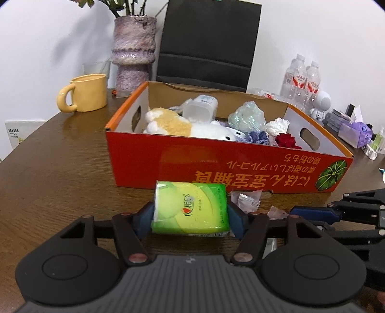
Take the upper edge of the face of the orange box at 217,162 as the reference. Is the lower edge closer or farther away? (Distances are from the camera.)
Farther away
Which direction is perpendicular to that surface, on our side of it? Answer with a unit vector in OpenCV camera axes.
(0.05, 0.61, -0.79)
